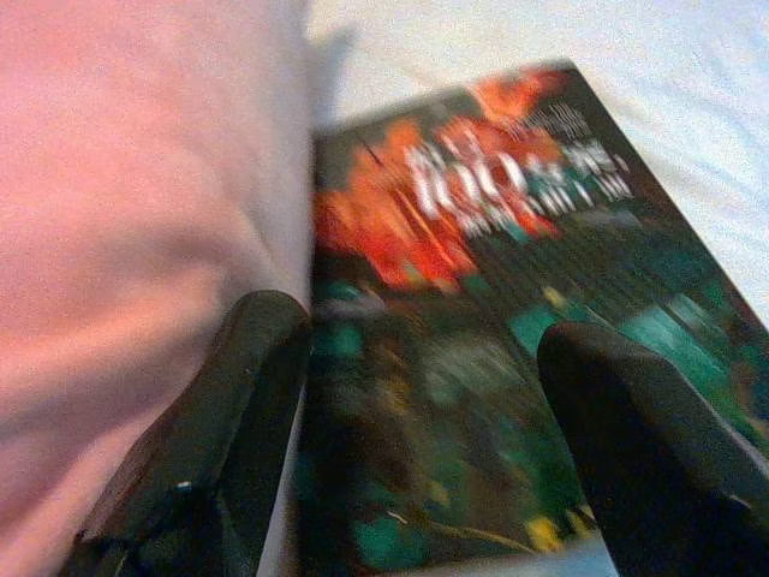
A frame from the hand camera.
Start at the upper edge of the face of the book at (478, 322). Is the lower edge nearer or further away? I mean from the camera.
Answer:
nearer
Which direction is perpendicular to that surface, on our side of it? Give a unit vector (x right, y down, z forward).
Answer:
[-0.19, -0.58, -0.79]
